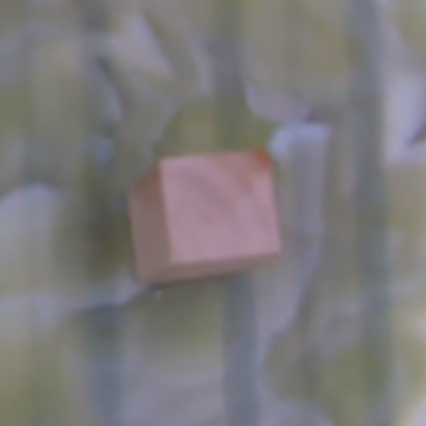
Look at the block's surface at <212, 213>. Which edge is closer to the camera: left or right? The left edge
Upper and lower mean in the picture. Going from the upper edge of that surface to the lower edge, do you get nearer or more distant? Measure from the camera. Nearer
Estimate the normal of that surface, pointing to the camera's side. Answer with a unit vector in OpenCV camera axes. [0.35, -0.20, -0.91]
